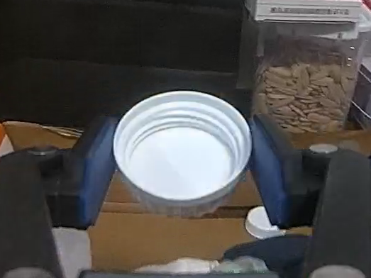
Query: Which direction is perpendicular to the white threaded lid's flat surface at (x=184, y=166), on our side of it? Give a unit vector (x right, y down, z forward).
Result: (0.02, -0.50, -0.87)
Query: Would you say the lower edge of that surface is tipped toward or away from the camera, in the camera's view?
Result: toward
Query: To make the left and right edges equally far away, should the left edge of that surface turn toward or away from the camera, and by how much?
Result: turn it away from the camera by 1°
